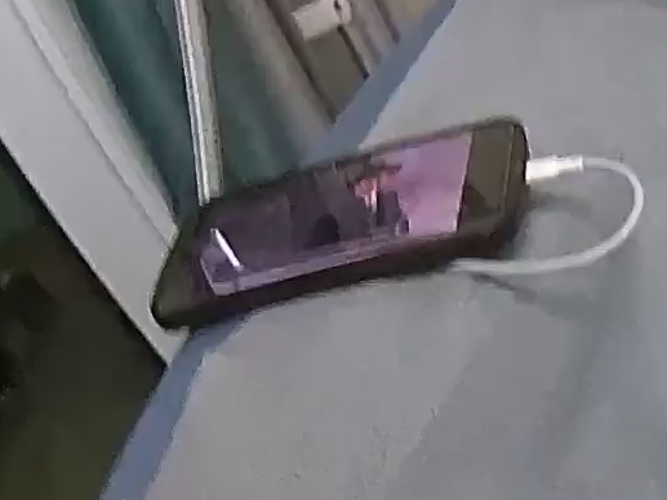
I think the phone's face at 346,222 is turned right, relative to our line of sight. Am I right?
No
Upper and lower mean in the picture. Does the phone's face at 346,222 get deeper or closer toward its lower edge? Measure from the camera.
Closer
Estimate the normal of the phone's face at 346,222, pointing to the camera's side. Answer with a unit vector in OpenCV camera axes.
[-0.40, -0.73, -0.56]
